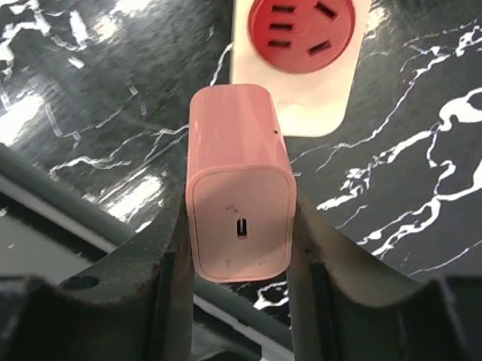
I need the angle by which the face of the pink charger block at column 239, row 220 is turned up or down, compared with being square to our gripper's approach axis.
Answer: Up by 20 deg.
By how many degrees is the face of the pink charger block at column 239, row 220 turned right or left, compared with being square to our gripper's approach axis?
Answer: Right by 3 deg.
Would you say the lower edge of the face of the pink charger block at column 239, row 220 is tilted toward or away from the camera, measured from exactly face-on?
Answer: Away.
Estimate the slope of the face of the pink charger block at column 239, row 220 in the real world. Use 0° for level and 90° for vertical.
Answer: 8 deg.
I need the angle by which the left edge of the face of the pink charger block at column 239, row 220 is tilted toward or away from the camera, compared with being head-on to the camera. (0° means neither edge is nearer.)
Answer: Toward by 3 deg.
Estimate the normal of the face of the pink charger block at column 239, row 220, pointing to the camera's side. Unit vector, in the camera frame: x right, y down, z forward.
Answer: (0.04, 0.57, -0.82)
